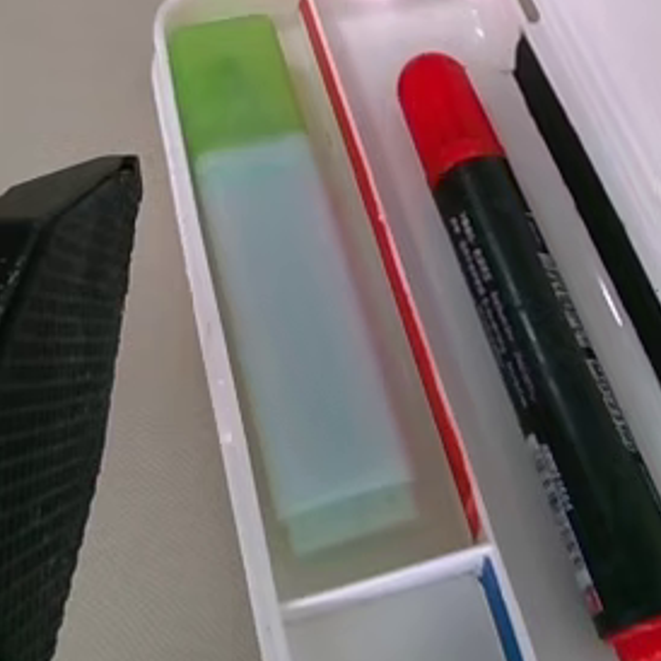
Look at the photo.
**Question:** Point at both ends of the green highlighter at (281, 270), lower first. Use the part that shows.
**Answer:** (359, 539) and (209, 21)

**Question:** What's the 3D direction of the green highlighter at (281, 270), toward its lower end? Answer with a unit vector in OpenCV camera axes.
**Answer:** [0.29, 0.91, -0.30]

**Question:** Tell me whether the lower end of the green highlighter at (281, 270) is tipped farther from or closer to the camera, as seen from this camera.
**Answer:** closer to the camera

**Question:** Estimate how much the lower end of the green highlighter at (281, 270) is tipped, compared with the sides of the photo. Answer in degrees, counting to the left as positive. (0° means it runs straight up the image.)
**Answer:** -16

